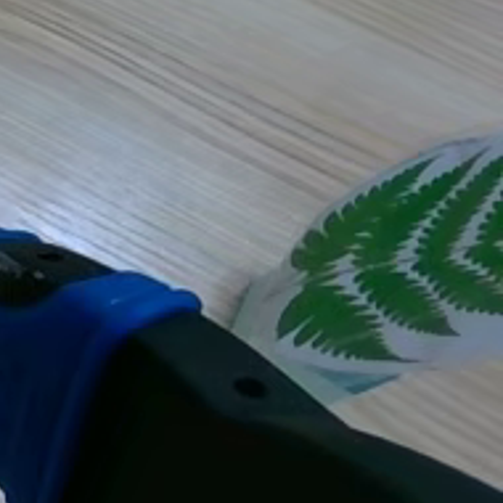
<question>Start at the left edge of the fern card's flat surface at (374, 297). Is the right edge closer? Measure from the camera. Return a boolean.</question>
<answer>true</answer>
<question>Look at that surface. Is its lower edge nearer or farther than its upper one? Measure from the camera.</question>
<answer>nearer</answer>
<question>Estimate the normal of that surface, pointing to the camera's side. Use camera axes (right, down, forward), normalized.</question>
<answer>[-0.54, -0.62, -0.57]</answer>
